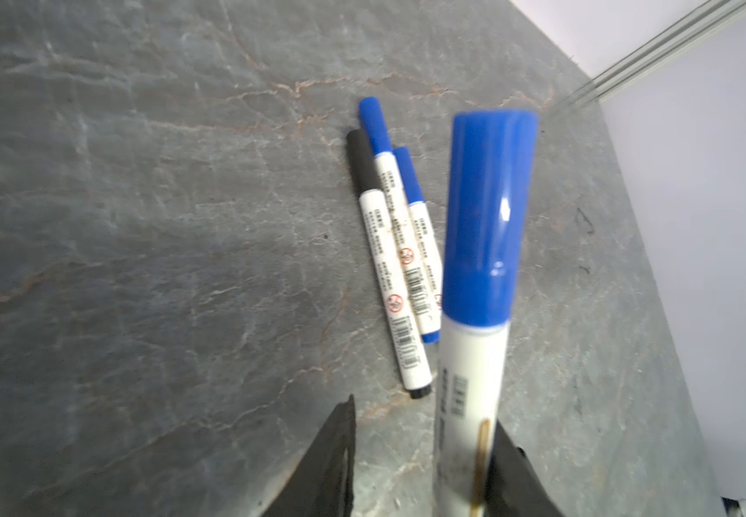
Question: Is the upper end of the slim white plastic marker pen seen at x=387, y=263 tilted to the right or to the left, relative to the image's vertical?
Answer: To the left

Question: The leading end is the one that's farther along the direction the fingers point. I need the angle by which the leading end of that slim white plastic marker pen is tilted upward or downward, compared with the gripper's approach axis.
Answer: Upward by 55°

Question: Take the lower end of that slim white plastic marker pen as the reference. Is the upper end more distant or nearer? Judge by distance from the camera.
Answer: More distant

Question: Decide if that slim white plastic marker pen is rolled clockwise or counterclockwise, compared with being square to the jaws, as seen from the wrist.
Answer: Counterclockwise

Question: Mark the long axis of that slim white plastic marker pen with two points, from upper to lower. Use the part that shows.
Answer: x=353, y=130 and x=421, y=397

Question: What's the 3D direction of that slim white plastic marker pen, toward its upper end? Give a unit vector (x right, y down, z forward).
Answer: [-0.25, -0.96, 0.15]

